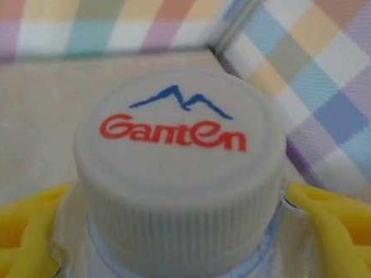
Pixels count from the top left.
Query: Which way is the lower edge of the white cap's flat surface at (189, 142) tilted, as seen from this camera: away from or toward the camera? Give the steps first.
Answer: Normal (right, down, forward): (0.00, -0.68, -0.73)
Result: Toward
